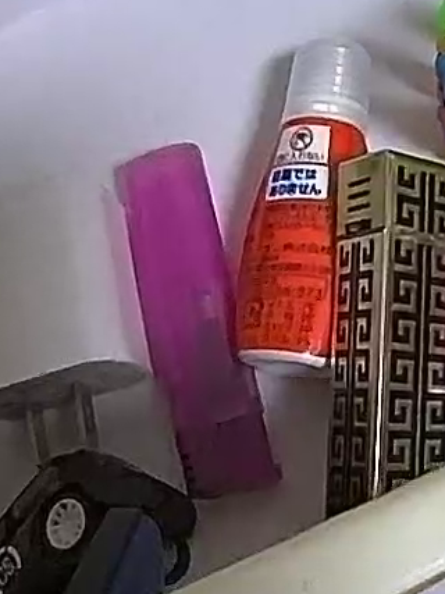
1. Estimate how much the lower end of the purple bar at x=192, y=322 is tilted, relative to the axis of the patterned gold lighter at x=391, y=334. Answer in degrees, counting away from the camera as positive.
-12
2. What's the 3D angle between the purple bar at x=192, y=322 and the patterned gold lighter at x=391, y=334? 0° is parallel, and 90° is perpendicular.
19 deg
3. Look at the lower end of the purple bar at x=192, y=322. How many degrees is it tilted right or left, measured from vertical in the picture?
12 deg right
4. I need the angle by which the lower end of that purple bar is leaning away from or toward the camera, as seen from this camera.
19 deg toward the camera
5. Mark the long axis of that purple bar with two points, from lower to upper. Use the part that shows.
x=230, y=496 and x=159, y=147
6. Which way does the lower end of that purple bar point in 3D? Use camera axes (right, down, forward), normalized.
(0.20, 0.92, -0.33)
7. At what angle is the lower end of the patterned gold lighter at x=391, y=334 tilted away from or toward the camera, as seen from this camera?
6 deg toward the camera
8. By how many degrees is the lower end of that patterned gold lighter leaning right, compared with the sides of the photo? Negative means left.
-2
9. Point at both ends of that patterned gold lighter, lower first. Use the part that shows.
x=384, y=518 and x=397, y=150
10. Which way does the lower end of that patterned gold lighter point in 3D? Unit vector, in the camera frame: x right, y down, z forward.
(-0.06, 0.99, -0.14)
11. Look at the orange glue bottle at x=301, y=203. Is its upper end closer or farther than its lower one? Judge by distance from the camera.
farther
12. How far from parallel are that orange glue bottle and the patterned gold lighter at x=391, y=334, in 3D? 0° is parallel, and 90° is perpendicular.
11 deg
